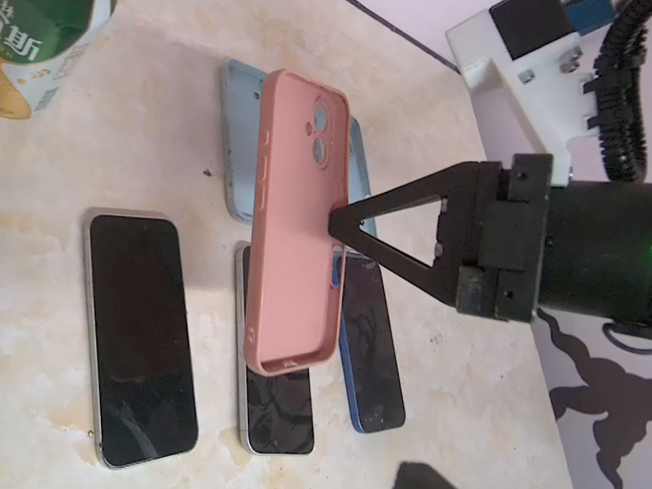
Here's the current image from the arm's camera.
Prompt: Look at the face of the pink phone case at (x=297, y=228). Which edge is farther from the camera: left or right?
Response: Right.

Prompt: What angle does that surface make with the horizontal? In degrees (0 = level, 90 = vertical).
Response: 19 degrees.

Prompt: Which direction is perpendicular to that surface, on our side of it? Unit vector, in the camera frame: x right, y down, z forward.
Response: (0.84, 0.05, -0.55)

